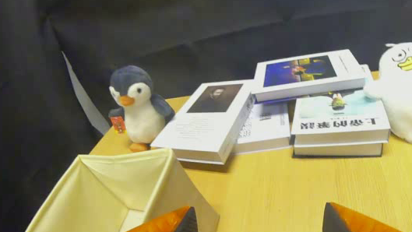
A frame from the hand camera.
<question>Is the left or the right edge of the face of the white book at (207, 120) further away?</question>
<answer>left</answer>
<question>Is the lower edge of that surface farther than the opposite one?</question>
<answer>nope</answer>
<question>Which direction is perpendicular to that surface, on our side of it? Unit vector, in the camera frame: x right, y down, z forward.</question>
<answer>x=-0.34, y=-0.79, z=-0.51</answer>
